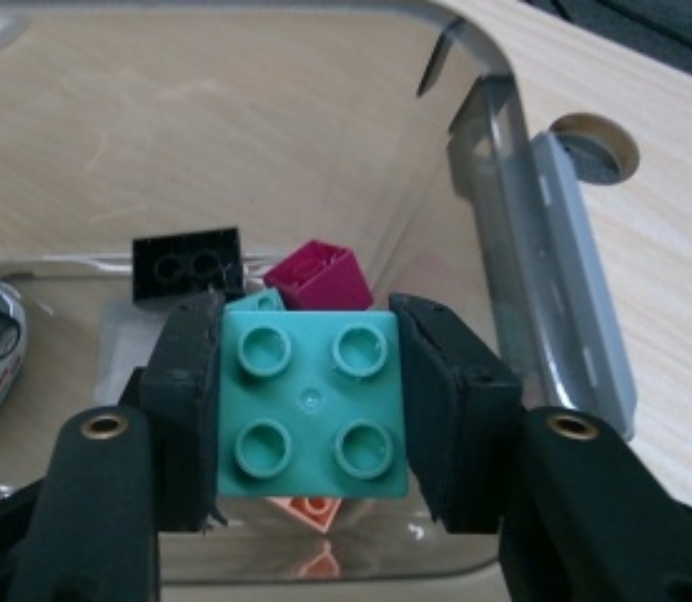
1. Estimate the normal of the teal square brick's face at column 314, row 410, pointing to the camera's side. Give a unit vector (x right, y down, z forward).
(0.14, -0.26, -0.96)
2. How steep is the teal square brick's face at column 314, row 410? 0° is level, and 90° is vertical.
9 deg.
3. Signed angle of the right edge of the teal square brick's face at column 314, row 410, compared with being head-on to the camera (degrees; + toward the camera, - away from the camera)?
-5
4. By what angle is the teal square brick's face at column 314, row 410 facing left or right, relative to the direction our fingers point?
1 deg left.
